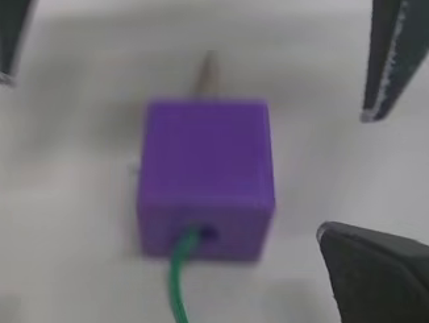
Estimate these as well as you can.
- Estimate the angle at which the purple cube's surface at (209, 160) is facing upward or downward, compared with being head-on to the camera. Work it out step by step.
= Normal (right, down, forward): x=0.05, y=-0.58, z=-0.81
Result: 36° upward
